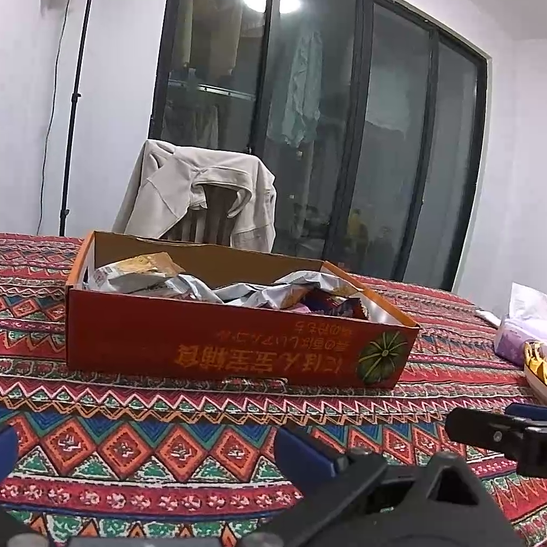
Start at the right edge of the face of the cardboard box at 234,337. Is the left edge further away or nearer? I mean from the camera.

Nearer

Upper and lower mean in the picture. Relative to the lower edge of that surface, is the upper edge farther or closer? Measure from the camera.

Closer

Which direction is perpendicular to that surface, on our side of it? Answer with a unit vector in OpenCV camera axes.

x=0.32, y=0.35, z=-0.88

